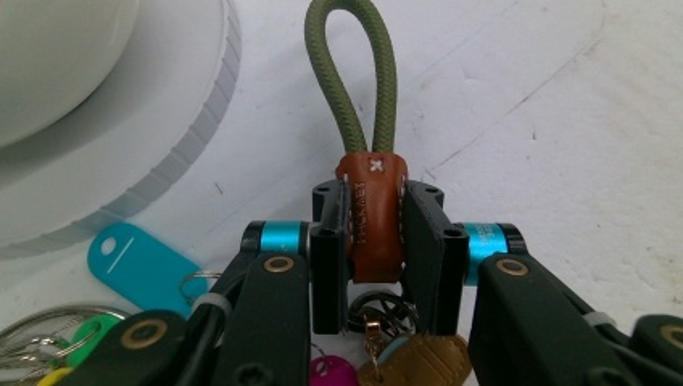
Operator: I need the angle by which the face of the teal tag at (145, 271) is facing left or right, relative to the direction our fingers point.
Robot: 2 degrees left
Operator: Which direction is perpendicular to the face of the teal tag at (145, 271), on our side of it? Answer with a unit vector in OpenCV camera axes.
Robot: [-0.03, -0.30, -0.95]
